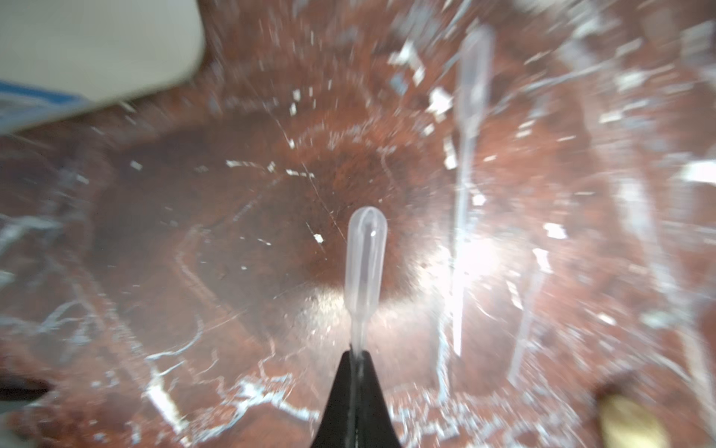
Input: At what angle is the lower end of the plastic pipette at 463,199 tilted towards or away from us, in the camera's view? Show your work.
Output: Ends: lower 453,354; upper 474,26
Axis, upper to lower (right, down, forward): x=0.02, y=0.98, z=0.21
Result: 9° away from us
